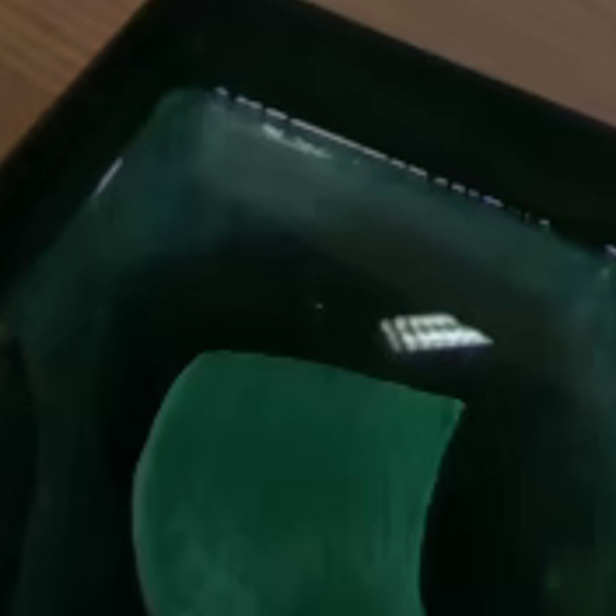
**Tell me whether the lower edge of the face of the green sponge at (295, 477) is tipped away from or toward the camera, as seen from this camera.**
toward the camera

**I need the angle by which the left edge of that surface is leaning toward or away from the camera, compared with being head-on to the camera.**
13° toward the camera

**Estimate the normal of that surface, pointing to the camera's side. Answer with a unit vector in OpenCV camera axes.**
[0.21, -0.53, -0.82]

